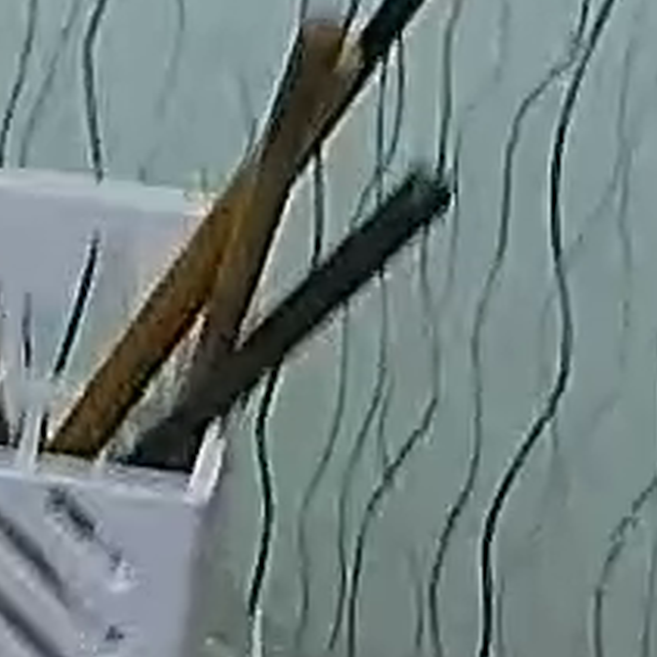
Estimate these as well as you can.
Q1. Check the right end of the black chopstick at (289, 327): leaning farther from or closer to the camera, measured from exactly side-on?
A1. closer

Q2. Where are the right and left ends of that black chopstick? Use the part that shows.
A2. (441, 177) and (137, 477)

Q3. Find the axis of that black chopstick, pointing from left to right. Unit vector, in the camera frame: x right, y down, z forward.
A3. (0.50, -0.47, -0.73)

